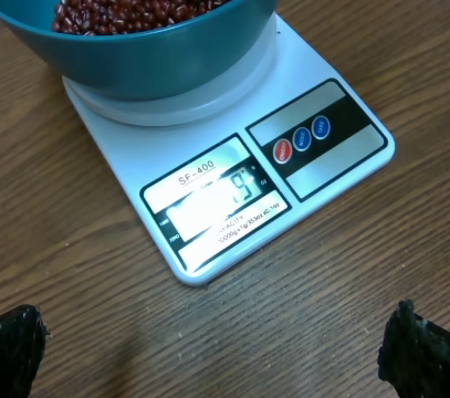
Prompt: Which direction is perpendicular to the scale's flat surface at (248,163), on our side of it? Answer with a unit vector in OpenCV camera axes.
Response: [0.01, -0.31, -0.95]

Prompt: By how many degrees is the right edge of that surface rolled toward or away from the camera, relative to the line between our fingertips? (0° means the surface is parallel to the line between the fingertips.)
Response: 0 deg.

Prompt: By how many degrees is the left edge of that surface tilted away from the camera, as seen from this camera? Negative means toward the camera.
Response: -4

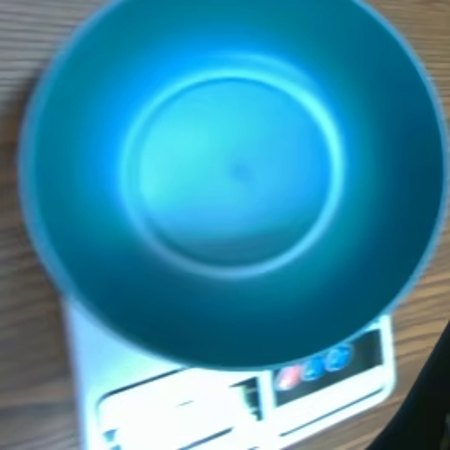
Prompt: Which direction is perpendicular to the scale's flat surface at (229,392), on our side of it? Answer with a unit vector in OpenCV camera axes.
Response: [0.27, 0.13, -0.96]

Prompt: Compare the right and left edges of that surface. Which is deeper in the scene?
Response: The right edge.

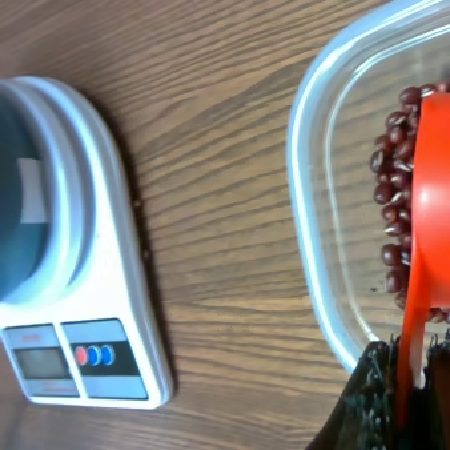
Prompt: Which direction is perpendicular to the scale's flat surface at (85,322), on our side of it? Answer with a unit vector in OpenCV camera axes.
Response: [-0.71, 0.23, -0.67]

